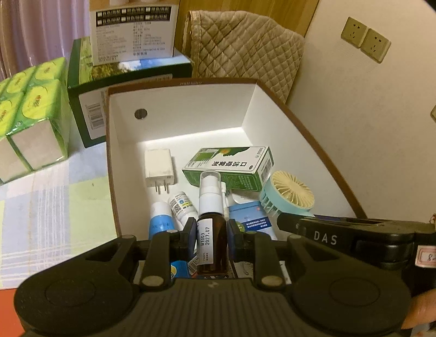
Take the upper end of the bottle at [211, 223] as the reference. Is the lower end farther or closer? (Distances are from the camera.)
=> closer
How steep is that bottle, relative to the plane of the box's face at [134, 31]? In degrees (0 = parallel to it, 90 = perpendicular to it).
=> 68 degrees
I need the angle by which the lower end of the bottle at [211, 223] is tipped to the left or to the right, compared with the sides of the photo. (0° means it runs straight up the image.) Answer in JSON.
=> {"direction": "right", "degrees": 2}
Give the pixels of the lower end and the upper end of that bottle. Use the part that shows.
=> [213, 275] and [210, 170]
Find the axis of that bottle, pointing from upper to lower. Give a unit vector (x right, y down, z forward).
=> (0.04, 0.70, -0.71)
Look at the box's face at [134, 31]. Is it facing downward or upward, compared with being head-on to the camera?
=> down
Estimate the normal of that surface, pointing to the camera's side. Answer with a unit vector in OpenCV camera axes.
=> (0.35, 0.79, -0.50)
